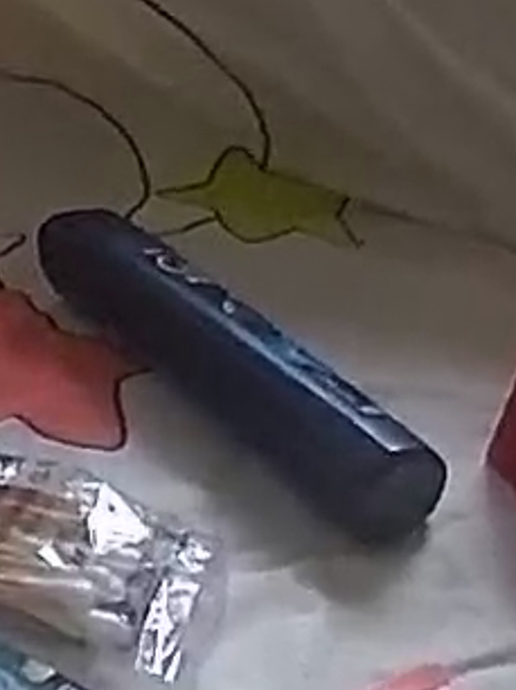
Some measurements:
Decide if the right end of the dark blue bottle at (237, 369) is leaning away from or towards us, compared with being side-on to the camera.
Towards.
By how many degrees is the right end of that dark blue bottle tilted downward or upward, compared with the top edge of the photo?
Down by 39°.
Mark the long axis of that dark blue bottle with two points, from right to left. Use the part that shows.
(421, 529) and (43, 222)
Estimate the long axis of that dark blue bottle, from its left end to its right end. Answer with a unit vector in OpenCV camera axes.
x=0.65, y=0.53, z=-0.54
